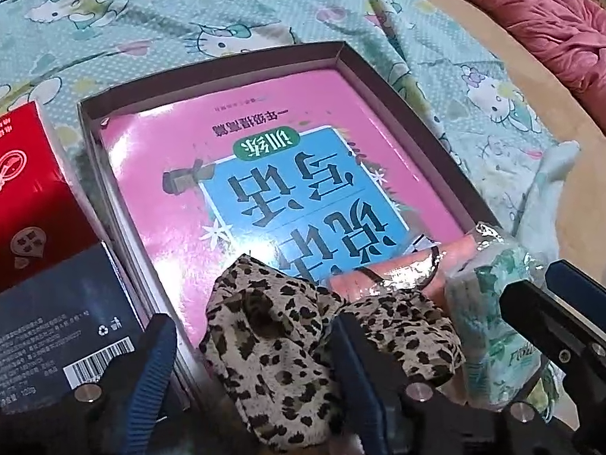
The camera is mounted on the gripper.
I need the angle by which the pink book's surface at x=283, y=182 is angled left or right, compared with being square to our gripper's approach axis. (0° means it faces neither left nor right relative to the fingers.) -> 12 degrees right
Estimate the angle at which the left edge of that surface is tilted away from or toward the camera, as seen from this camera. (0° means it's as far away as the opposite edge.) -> 17 degrees toward the camera
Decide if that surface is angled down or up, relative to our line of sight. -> Up
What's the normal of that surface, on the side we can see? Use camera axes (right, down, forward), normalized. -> [0.29, -0.43, -0.86]
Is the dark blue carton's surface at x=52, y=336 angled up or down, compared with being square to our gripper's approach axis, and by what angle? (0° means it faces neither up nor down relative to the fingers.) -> 38 degrees up
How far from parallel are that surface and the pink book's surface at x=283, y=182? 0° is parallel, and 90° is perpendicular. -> 3 degrees
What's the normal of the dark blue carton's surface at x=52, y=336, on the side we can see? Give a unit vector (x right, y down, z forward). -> [0.27, -0.39, -0.88]
